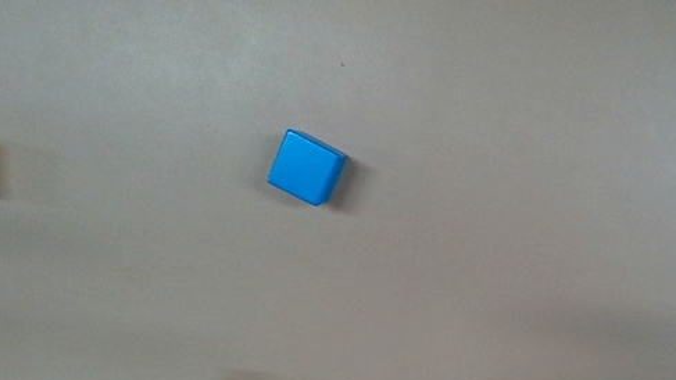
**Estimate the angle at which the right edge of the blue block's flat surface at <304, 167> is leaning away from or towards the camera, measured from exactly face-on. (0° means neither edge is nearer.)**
8° towards the camera.

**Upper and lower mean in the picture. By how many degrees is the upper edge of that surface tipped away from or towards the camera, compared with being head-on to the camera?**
2° towards the camera.

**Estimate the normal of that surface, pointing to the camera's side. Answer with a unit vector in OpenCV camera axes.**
[-0.09, 0.07, -0.99]

